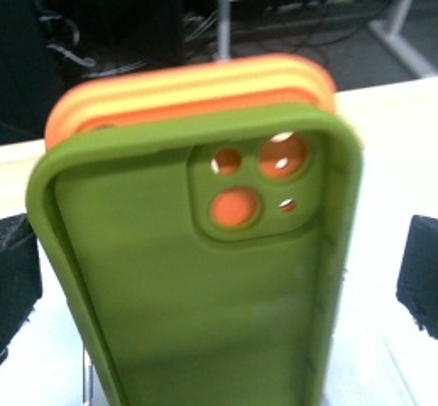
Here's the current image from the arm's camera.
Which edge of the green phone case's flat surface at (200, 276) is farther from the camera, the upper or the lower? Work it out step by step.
Normal (right, down, forward): (0.20, 0.50, -0.84)
Result: lower
